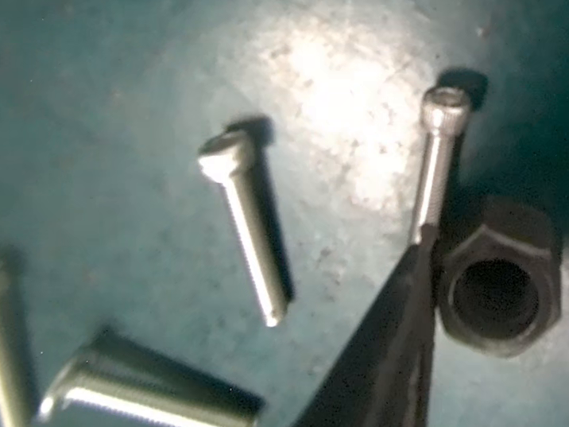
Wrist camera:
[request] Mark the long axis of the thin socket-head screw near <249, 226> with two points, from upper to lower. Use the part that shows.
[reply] <220, 134> and <280, 323>
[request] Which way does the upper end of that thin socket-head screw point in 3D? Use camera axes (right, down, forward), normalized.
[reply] x=-0.32, y=-0.82, z=-0.48
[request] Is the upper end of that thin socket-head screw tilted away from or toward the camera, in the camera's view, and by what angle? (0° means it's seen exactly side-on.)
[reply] toward by 29 deg
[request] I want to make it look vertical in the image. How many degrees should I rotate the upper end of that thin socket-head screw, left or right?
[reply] turn it right by 18 deg
